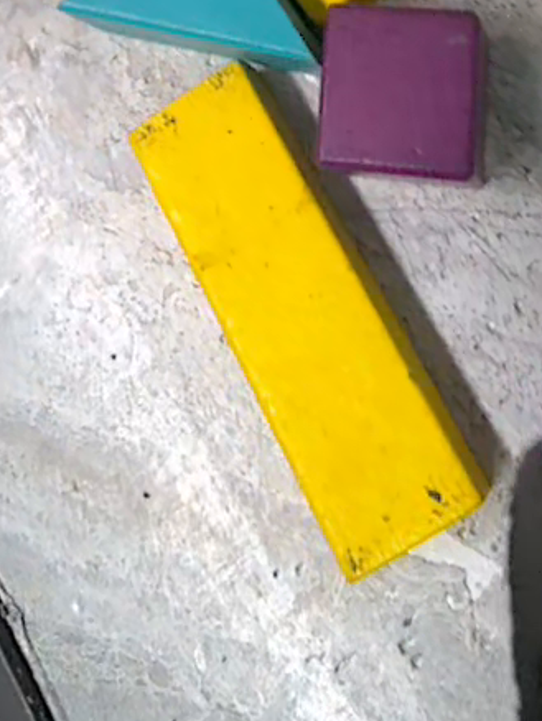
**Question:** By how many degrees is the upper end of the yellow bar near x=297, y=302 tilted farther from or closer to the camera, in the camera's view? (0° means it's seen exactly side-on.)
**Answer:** Farther from the camera by 4 degrees.

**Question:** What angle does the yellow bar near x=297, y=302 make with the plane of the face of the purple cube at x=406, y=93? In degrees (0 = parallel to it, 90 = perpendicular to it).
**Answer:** 1 degree.

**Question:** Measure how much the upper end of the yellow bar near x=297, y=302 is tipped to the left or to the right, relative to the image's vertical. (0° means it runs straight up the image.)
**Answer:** To the left by 28 degrees.

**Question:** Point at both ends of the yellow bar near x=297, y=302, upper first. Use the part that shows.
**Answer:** x=185, y=92 and x=425, y=542

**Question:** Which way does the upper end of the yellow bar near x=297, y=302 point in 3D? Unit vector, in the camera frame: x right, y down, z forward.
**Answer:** x=-0.50, y=-0.87, z=0.04

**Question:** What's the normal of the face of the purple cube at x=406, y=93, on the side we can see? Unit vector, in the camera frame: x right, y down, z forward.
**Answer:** x=-0.24, y=0.07, z=-0.97

